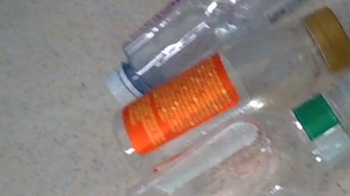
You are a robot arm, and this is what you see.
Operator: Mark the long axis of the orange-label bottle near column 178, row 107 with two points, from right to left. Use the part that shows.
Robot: column 232, row 75 and column 125, row 139
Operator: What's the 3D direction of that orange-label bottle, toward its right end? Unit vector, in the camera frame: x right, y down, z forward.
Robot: (0.83, -0.51, -0.22)
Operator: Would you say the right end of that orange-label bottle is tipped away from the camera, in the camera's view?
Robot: No.
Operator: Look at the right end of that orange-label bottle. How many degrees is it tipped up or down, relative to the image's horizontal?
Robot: 31° up.
